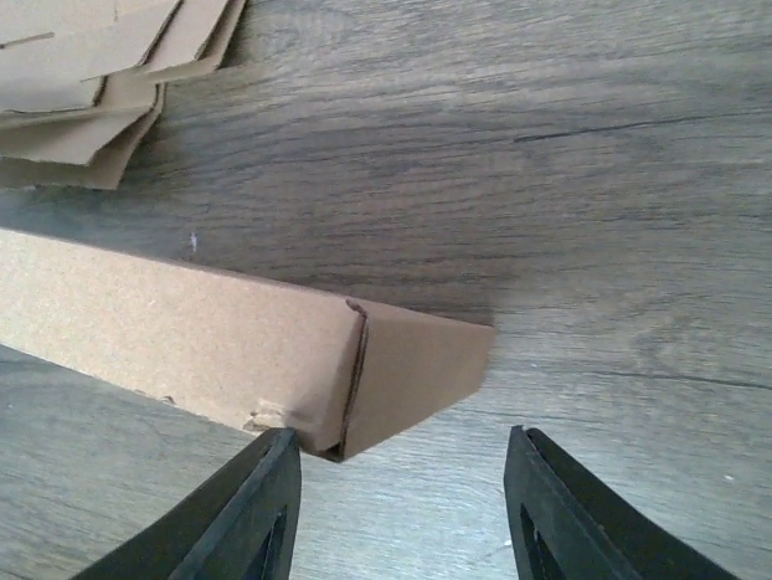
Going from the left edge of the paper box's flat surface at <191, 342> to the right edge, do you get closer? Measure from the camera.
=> Yes.
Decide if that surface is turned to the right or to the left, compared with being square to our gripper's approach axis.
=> Left.
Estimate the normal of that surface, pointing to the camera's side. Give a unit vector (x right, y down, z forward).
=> (-0.38, -0.19, -0.90)
